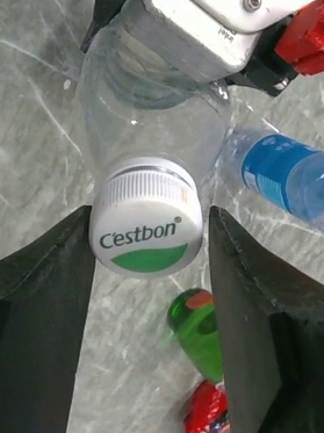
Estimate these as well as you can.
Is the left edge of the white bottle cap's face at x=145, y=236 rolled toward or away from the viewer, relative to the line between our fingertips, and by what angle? toward the viewer by 6°
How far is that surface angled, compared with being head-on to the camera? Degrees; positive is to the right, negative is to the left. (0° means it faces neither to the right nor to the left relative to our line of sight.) 4
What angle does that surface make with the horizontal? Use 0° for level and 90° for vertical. 25°
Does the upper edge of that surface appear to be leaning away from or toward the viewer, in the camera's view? toward the viewer
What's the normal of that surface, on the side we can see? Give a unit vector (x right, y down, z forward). x=0.08, y=0.65, z=-0.76
